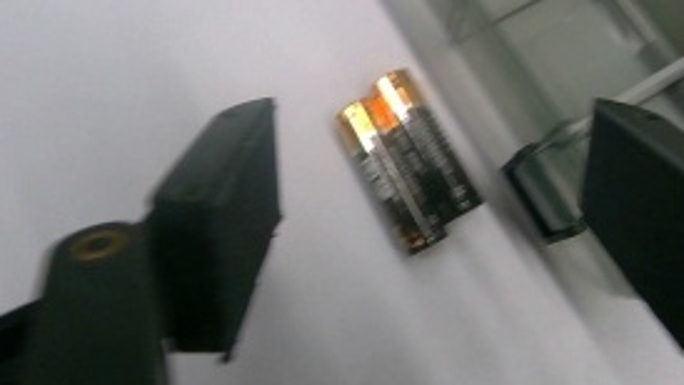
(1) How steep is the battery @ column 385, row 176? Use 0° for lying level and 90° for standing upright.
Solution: 3 deg.
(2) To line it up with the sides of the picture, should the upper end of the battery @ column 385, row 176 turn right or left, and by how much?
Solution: Turn it right by 33 deg.
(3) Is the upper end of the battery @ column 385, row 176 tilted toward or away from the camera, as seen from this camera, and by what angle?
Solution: Away by 12 deg.
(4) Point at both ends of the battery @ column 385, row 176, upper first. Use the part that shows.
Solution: column 341, row 109 and column 431, row 246
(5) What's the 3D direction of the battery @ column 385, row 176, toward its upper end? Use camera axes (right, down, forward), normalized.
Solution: x=-0.52, y=-0.83, z=0.22
